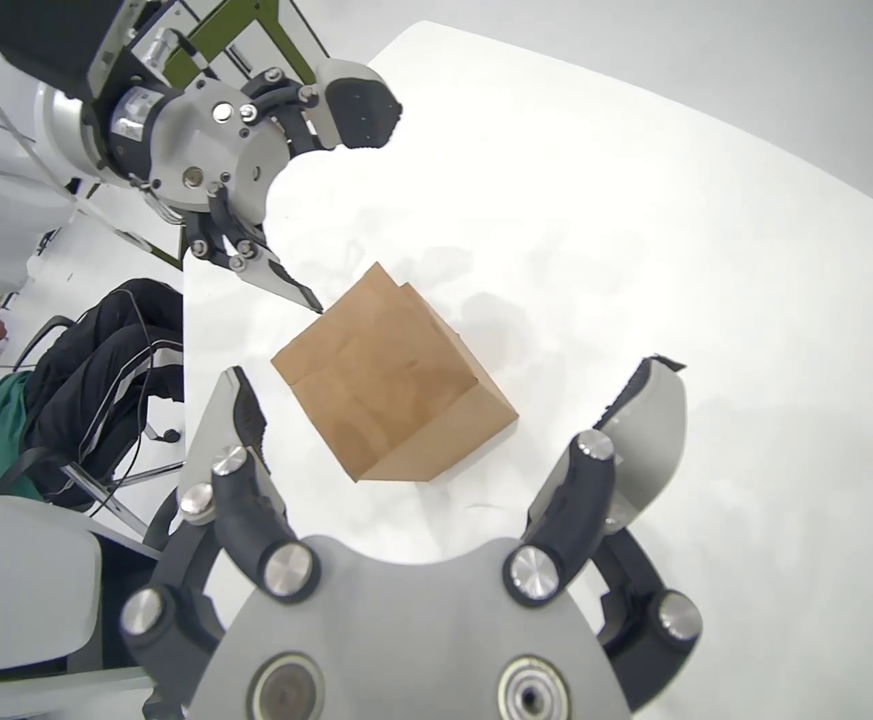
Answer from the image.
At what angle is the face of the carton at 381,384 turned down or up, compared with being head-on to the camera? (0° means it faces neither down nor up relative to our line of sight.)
7 degrees up
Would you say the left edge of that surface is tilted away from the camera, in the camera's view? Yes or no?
yes
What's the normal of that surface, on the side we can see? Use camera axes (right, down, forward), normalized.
x=-0.27, y=-0.17, z=-0.95
